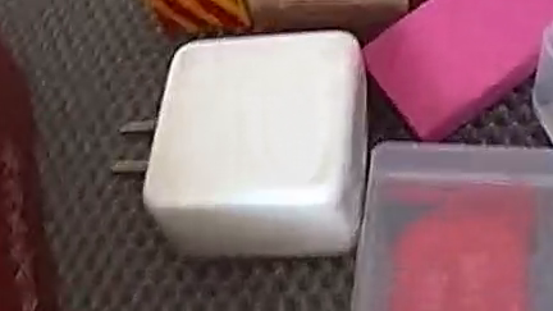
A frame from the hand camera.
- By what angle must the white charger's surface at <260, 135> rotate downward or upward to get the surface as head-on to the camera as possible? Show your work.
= Normal (right, down, forward): x=-0.23, y=-0.48, z=-0.85
Result: turn it down by 31 degrees
